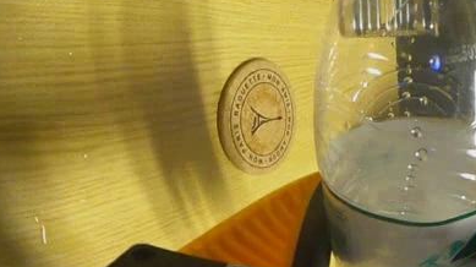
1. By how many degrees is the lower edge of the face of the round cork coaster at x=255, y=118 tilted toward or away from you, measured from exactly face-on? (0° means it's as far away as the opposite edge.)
toward by 7°
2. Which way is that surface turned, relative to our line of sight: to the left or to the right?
right
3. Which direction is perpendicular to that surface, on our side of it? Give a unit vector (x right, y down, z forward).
(0.73, -0.05, -0.68)
